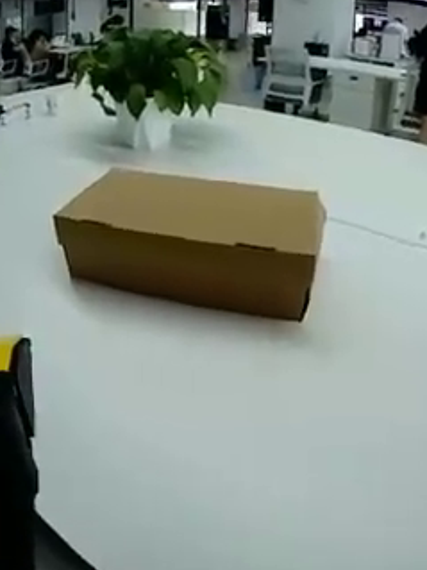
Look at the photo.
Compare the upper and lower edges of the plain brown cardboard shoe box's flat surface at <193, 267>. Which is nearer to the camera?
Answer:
the upper edge
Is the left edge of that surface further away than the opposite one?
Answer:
yep
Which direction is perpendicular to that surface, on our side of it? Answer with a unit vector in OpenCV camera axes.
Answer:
[-0.26, 0.63, -0.74]
